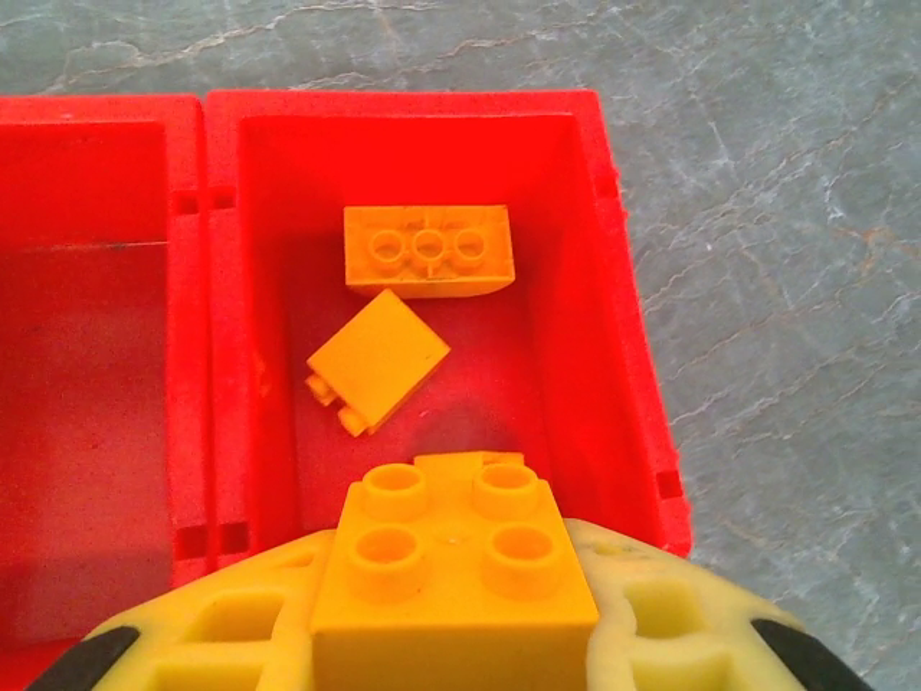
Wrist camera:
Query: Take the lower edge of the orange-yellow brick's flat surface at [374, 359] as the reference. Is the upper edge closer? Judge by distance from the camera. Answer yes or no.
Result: No.
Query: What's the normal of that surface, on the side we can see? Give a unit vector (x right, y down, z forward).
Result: [0.19, -0.18, -0.96]
